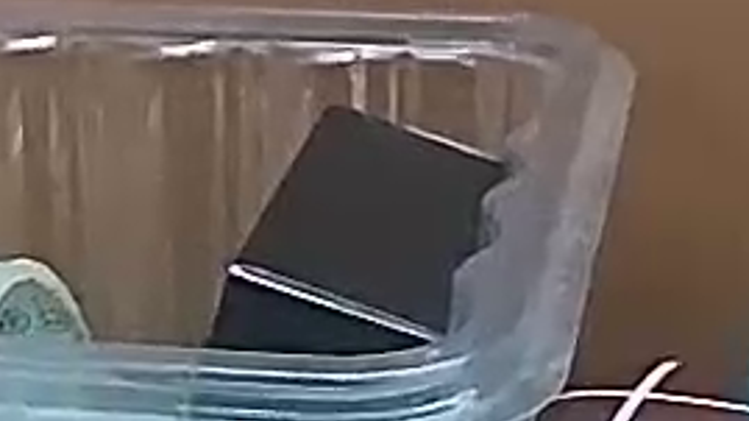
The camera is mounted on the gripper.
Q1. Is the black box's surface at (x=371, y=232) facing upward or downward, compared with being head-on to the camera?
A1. up

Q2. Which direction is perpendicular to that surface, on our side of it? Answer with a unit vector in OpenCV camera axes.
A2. [0.19, -0.90, -0.40]

